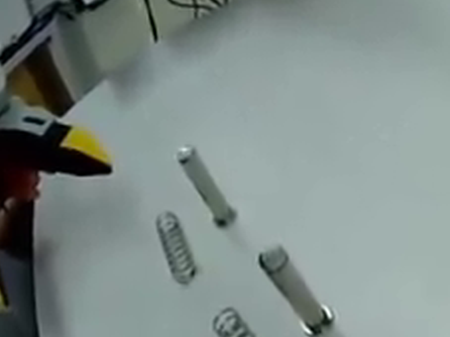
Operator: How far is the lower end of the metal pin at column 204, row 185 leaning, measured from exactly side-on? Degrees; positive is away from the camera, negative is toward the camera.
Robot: 38
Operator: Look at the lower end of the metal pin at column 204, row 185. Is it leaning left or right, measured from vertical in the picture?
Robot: Right
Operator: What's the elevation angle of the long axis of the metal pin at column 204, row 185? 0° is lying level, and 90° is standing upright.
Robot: 87 deg
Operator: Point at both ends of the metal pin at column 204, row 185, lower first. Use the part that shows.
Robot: column 229, row 222 and column 181, row 147
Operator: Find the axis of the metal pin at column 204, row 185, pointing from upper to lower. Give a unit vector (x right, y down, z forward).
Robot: (0.42, 0.67, 0.61)
